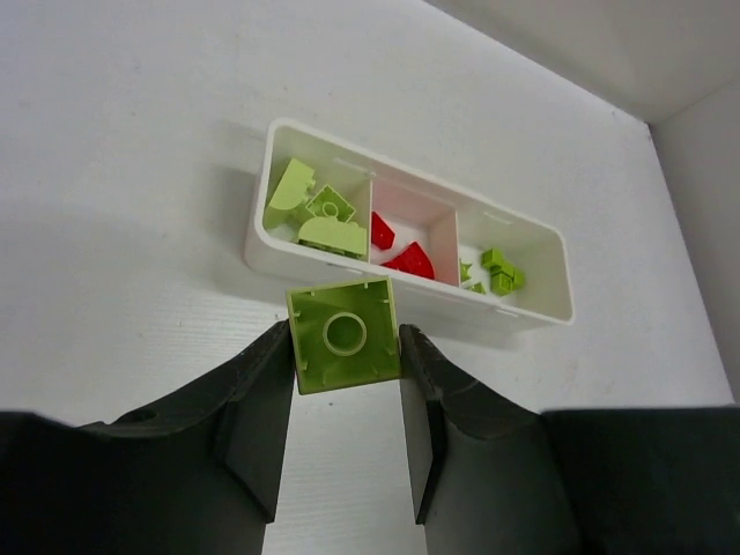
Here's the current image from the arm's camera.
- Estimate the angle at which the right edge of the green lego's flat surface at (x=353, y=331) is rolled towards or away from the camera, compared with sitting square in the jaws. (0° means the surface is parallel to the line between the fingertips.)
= away from the camera by 7°
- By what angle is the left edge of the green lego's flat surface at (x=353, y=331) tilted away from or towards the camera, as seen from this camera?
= towards the camera by 5°
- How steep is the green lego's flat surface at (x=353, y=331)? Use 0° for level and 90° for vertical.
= 27°
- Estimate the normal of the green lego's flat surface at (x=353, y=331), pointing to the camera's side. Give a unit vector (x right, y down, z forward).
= (0.12, -0.12, -0.99)
